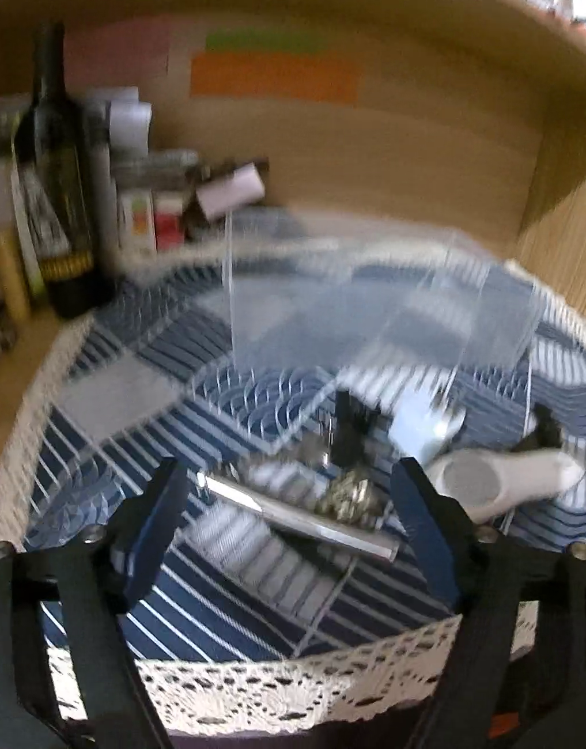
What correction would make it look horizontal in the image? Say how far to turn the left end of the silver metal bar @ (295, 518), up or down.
Turn it 21 degrees down.
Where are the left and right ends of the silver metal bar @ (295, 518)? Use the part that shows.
(196, 476) and (397, 553)
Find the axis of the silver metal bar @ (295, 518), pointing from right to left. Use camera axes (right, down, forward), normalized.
(-0.93, -0.35, 0.13)
